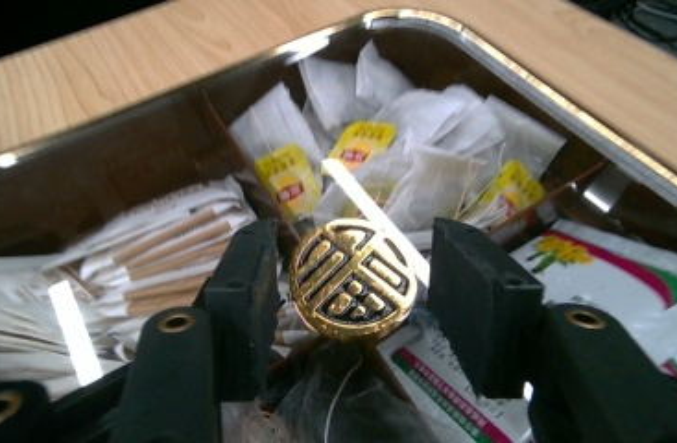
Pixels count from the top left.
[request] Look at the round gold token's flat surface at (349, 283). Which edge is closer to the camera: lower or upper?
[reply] Lower
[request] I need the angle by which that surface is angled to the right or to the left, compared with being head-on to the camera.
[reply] 0°
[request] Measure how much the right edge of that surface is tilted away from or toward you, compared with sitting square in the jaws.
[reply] Toward by 4°
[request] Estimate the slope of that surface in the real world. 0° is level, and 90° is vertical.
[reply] 2°
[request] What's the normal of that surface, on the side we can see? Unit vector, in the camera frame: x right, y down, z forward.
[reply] (-0.02, -0.53, -0.85)
